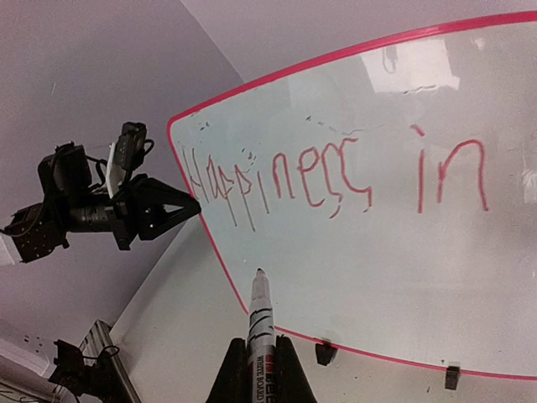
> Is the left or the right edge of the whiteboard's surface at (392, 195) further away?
Left.
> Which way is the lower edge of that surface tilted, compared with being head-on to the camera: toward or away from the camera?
Away.
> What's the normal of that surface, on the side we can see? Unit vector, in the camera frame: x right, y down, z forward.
(-0.58, 0.45, -0.68)
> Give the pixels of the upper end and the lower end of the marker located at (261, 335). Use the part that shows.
(260, 269) and (262, 402)
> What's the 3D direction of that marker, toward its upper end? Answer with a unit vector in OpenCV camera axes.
(-0.03, -0.21, 0.98)
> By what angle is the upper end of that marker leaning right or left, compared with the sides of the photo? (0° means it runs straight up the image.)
Left by 1°.
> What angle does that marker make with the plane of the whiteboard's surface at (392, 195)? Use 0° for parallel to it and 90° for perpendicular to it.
48°.
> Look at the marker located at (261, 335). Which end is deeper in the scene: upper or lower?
Upper.
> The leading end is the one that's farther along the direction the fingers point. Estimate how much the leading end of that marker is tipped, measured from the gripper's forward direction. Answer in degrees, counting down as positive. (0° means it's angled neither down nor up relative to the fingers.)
14
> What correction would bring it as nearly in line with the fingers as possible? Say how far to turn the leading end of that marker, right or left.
Turn it right by 1°.
